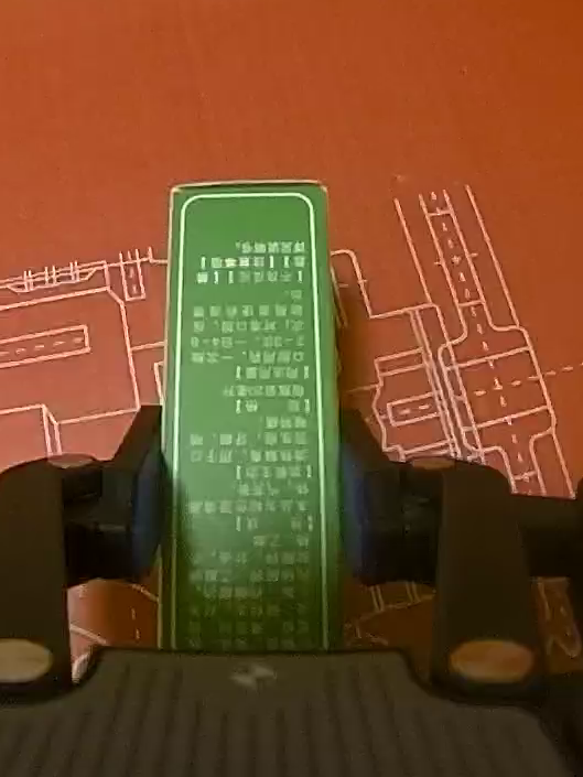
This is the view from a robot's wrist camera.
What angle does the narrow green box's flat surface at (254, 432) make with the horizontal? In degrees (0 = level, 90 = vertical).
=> 1 degree.
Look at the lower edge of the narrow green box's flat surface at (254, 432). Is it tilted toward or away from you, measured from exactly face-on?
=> Toward me.
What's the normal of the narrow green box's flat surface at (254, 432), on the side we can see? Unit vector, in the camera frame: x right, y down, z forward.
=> (0.02, -0.27, -0.96)
